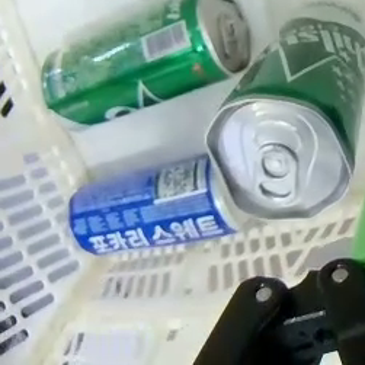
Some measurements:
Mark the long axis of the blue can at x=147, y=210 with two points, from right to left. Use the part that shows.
x=226, y=193 and x=70, y=225
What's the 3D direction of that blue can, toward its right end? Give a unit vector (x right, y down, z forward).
[0.81, -0.20, -0.56]
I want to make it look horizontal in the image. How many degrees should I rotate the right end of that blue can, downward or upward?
Turn it down by 11 degrees.
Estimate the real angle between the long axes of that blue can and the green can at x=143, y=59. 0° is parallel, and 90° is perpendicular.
2 degrees.
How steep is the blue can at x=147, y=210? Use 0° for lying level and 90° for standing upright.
0 degrees.
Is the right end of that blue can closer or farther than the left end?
Closer.
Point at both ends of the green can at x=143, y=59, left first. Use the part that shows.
x=45, y=101 and x=244, y=19
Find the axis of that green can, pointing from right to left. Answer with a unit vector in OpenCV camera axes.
[-0.79, 0.23, 0.56]
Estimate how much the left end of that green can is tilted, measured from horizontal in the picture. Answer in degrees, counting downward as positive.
22
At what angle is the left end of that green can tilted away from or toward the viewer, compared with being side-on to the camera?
Away by 36 degrees.
